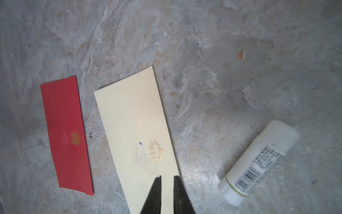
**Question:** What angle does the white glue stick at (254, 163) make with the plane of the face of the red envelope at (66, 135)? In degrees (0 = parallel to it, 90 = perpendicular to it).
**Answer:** 0 degrees

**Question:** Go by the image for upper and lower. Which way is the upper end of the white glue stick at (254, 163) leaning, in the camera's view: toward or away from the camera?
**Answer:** Toward the camera

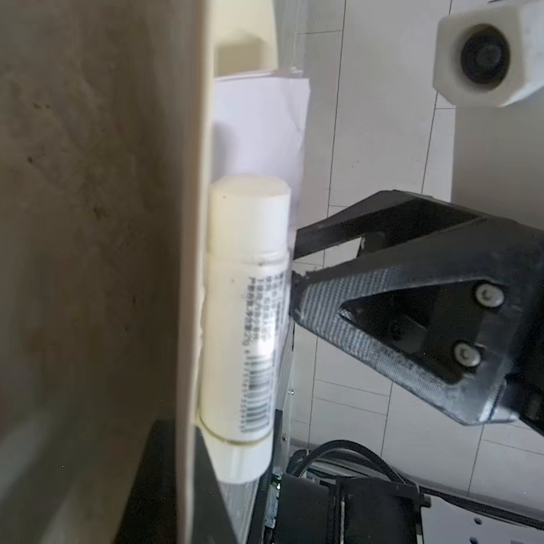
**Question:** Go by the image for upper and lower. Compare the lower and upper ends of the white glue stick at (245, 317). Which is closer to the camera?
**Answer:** The upper end

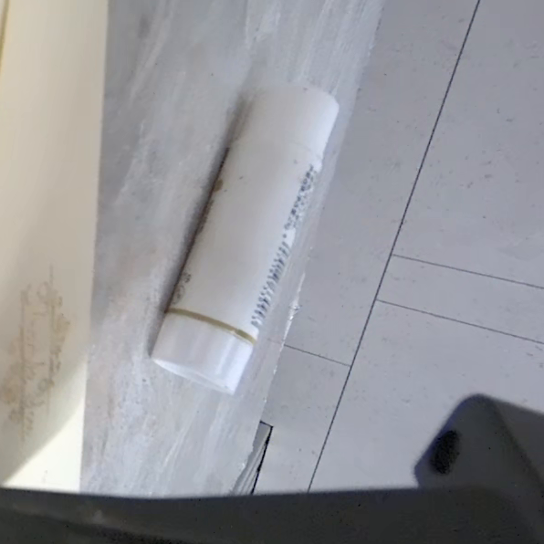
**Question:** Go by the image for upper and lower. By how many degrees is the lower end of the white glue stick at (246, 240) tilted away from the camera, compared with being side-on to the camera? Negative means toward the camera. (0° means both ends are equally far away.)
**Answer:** -19

